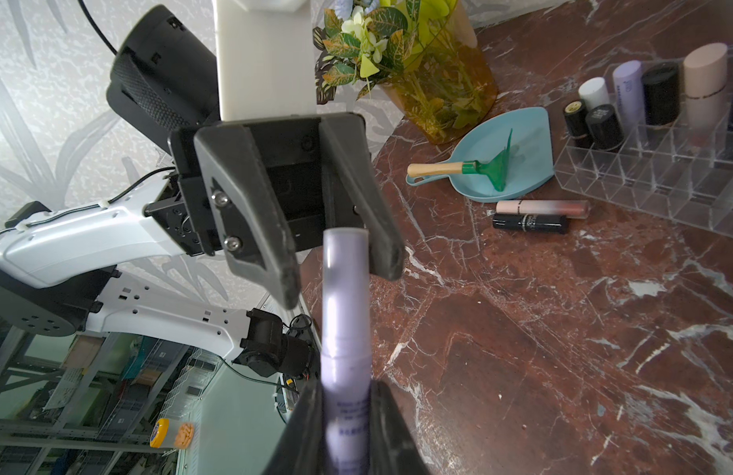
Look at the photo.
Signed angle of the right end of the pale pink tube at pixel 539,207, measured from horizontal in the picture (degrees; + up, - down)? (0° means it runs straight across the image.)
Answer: -1
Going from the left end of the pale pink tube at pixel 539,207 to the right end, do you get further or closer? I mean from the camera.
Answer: Closer
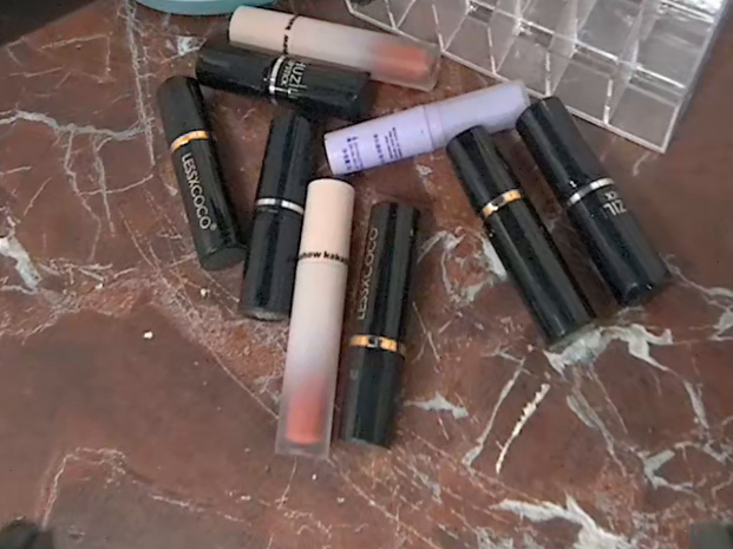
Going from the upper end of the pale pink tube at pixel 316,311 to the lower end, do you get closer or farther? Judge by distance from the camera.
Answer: Closer
